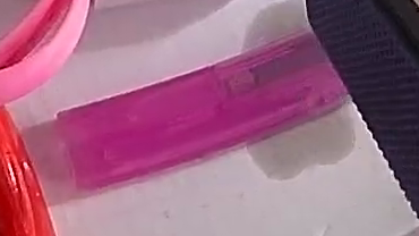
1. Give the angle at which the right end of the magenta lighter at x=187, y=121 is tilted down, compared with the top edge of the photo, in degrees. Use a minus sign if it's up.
-19
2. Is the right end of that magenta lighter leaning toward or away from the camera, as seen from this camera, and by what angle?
away by 9 deg
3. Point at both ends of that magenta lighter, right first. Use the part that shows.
x=335, y=62 and x=34, y=166
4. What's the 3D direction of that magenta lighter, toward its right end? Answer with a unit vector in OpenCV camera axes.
(0.93, -0.32, 0.18)
